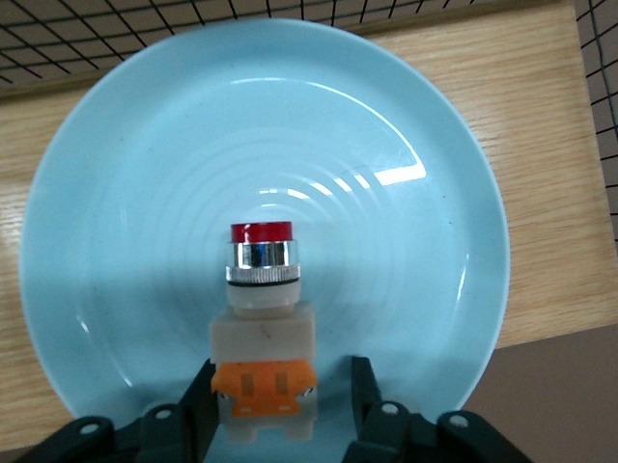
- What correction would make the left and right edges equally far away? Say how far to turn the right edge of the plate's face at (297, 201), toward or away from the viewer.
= Turn it toward the viewer by 1 degree
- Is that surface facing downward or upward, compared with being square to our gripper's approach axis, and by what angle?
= Upward by 4 degrees
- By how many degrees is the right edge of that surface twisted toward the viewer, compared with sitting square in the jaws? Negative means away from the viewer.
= -4
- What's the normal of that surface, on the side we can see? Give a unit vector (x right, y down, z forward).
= (0.05, 0.01, -1.00)
